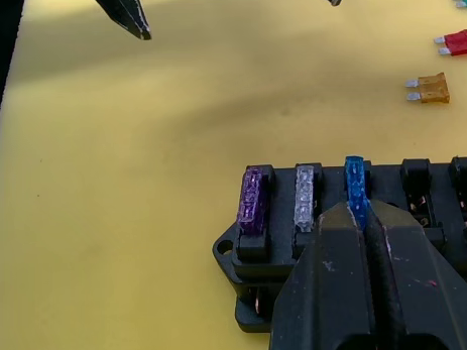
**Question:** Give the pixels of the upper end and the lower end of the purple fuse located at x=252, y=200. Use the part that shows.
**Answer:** x=254, y=166 and x=250, y=235

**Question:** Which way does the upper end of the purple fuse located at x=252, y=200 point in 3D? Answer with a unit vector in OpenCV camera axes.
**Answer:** (0.07, -0.78, 0.62)

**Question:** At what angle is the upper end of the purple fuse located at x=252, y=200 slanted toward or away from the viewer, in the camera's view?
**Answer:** Away by 35°

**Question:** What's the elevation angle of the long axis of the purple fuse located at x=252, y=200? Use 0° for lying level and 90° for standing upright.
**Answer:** 1°

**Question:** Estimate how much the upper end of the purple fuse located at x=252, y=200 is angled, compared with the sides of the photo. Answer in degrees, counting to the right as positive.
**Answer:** 3

